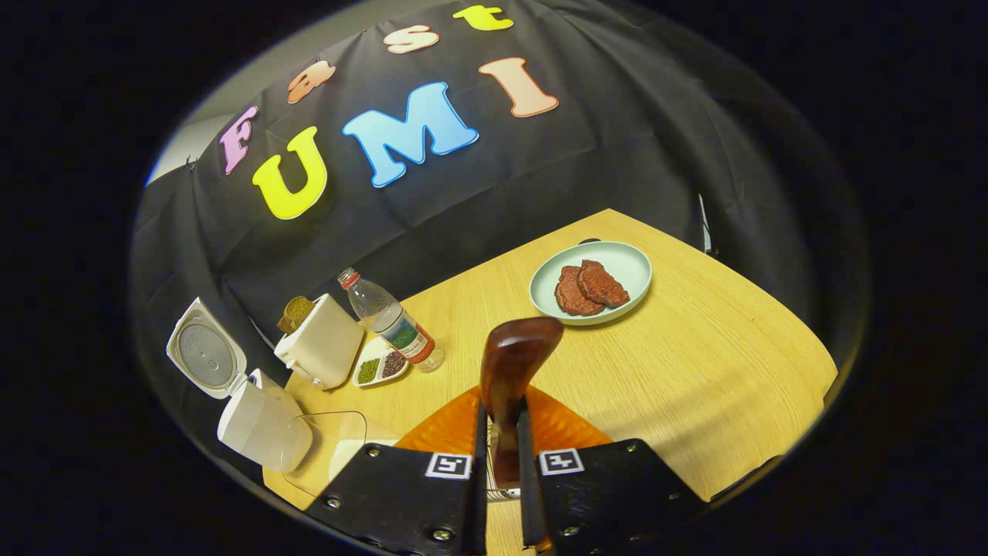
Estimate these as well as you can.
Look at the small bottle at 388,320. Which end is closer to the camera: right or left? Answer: Left
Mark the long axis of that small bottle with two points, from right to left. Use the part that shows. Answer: 438,366 and 343,271
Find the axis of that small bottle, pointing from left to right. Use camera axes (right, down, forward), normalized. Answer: [0.51, 0.78, 0.37]
